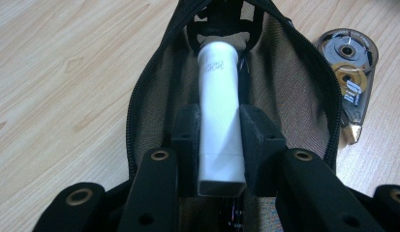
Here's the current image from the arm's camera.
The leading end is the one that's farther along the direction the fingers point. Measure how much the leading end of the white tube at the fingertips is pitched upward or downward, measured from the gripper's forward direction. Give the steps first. Ends: upper x=217, y=41; lower x=221, y=195
Axis, lower to upper (right, down, forward): x=0.01, y=-0.89, z=0.46
Fingers: x=0.00, y=-0.30, z=0.95
Result: Up by 45°
